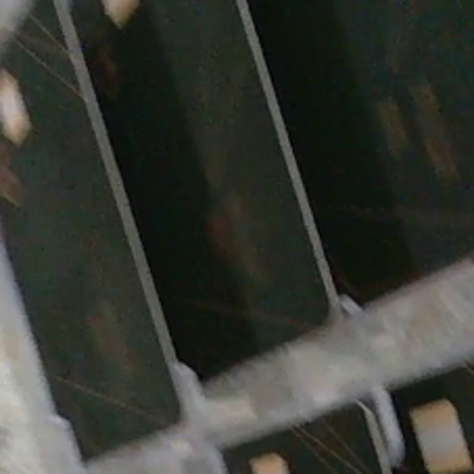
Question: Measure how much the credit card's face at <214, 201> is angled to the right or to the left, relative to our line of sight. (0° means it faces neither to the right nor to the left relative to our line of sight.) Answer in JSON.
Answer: {"direction": "left", "degrees": 41}

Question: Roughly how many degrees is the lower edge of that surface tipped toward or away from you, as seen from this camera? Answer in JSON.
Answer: {"direction": "toward", "degrees": 5}

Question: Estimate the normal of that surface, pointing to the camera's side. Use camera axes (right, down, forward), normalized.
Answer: x=-0.64, y=-0.04, z=-0.77

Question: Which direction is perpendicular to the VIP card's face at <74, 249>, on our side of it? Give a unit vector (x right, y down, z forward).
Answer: x=-0.68, y=0.01, z=-0.74

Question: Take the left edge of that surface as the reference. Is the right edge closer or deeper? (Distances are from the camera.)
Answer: Closer.

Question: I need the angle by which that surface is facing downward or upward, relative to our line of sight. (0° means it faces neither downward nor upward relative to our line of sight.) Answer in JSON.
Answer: {"direction": "down", "degrees": 4}

